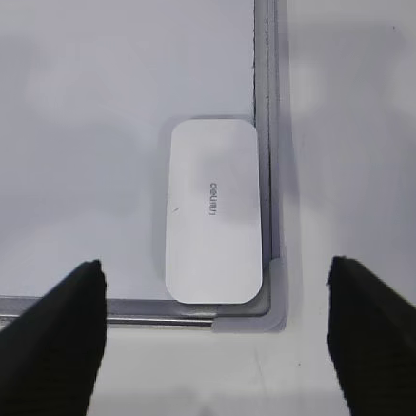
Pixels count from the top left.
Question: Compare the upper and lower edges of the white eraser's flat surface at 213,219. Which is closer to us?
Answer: The lower edge.

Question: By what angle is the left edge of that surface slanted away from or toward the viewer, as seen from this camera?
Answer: Away from the viewer by 4°.

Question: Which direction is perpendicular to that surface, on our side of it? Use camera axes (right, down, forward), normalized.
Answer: [-0.08, -0.42, -0.90]

